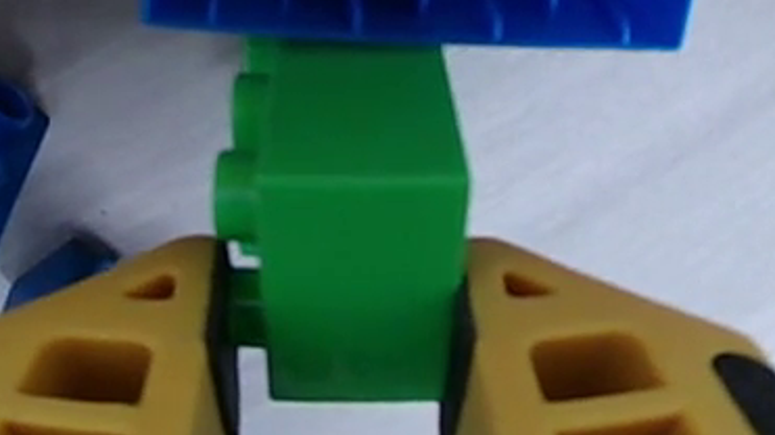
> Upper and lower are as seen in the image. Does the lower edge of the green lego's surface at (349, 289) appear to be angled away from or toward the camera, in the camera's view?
away
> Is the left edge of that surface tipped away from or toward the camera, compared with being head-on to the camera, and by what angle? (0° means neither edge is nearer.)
1 deg toward
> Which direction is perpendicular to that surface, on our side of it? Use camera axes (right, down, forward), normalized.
x=0.06, y=0.57, z=-0.82
